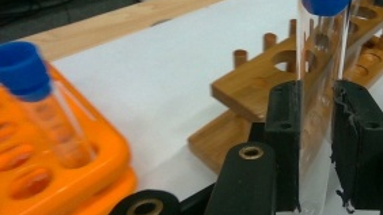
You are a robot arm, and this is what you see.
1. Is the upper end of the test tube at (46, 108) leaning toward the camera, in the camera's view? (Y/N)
Y
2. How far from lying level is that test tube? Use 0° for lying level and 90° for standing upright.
85 degrees
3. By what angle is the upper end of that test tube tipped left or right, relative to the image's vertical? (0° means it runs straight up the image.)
Left by 32 degrees
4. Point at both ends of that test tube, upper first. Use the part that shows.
(5, 43) and (81, 166)
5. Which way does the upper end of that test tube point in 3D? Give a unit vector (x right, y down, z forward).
[-0.05, -0.66, -0.75]
